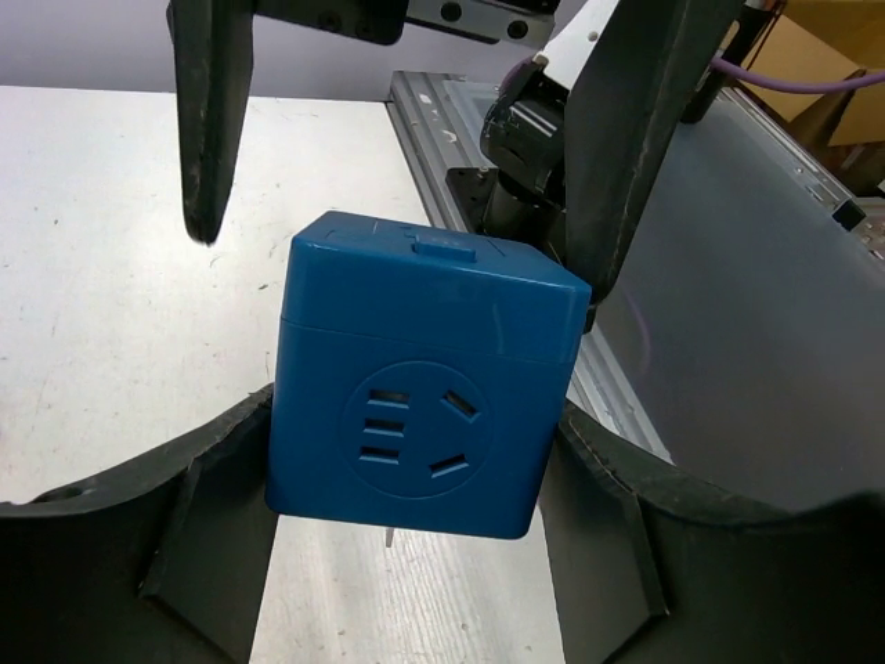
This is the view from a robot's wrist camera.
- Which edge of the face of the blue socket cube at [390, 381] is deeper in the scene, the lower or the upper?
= lower
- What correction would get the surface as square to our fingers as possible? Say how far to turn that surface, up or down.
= turn it 34 deg down
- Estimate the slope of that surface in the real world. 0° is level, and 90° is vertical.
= 55 deg
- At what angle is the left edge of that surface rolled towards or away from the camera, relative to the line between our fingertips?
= 4 deg towards
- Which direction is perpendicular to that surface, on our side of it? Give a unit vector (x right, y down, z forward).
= x=0.08, y=0.28, z=-0.96
